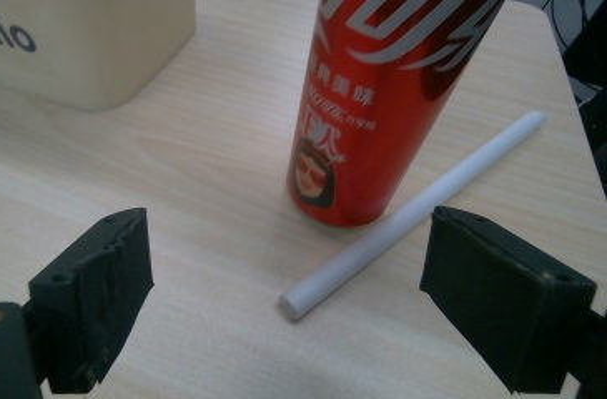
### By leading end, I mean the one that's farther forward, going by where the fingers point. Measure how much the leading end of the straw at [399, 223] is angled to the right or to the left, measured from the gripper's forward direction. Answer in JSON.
{"direction": "right", "degrees": 55}

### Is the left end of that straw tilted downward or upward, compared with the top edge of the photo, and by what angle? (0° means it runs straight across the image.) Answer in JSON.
{"direction": "down", "degrees": 38}

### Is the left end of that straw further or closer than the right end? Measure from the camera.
closer

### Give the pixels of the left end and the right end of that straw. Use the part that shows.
[283, 313] and [541, 112]

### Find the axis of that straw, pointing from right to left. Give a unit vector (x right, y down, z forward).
x=-0.72, y=0.45, z=-0.53

